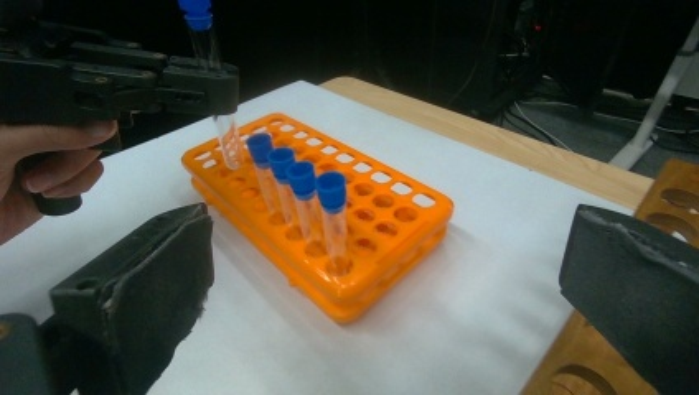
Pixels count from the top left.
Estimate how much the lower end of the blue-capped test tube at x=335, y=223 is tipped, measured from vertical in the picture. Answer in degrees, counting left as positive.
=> -5
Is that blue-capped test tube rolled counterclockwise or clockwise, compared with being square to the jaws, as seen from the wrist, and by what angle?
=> Counterclockwise by 3°.
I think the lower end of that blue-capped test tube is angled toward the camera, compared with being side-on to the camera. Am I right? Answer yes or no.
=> No.
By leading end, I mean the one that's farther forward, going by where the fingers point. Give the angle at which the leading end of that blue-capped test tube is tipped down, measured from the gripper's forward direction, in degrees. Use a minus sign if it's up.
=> 65
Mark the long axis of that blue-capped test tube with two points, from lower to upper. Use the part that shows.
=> x=339, y=275 and x=330, y=171
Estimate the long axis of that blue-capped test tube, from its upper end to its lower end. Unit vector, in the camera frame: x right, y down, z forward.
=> x=0.03, y=0.73, z=0.69
